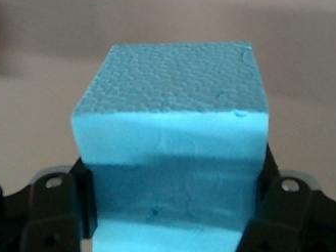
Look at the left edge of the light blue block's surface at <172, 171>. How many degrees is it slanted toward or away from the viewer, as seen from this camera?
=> Away by 8 degrees
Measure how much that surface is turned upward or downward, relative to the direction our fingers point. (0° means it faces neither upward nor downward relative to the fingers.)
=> Down by 11 degrees
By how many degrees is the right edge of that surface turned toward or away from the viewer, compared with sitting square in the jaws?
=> Toward by 2 degrees
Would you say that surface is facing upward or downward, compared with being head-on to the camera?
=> Down
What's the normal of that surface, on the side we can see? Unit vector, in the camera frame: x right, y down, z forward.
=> (-0.12, 0.53, -0.84)
